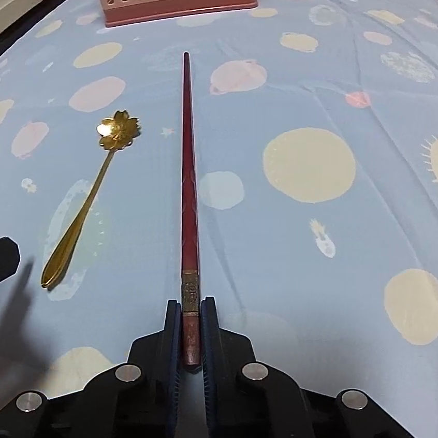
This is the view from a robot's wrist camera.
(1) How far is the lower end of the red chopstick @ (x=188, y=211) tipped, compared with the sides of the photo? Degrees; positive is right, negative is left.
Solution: 1
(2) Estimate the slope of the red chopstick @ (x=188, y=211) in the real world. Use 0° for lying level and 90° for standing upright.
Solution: 1 deg.
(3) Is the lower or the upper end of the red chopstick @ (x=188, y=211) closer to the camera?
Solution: Lower.
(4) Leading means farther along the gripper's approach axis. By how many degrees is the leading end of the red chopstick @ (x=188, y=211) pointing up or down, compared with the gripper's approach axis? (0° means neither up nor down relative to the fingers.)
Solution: 42 deg up.
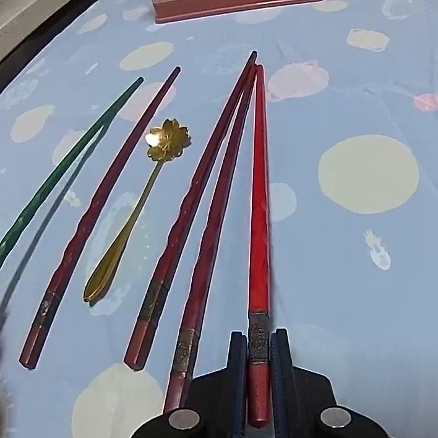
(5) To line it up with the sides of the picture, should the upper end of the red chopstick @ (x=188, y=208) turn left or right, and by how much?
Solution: Turn it 21 deg left.
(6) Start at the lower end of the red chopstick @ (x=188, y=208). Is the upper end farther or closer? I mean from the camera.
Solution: Farther.
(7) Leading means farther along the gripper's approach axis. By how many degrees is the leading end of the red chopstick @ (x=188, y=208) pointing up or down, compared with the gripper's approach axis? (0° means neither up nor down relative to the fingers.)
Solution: 43 deg up.
